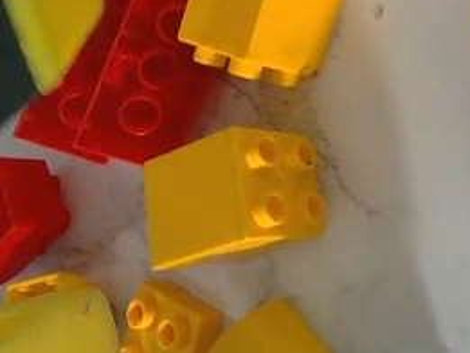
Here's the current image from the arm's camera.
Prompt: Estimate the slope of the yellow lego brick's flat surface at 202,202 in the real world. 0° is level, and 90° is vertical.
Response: 1 deg

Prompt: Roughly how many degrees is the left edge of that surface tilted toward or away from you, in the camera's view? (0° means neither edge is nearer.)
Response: Away by 48 deg

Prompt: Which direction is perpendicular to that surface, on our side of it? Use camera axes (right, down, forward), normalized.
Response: x=-0.71, y=-0.04, z=-0.70

